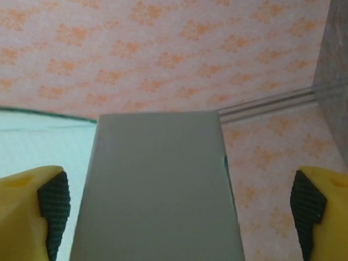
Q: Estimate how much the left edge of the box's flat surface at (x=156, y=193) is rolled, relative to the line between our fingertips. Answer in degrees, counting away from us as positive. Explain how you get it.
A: Normal (right, down, forward): x=-0.02, y=-0.63, z=-0.78
Line between the fingertips: x=1.00, y=0.00, z=-0.02
Result: 0
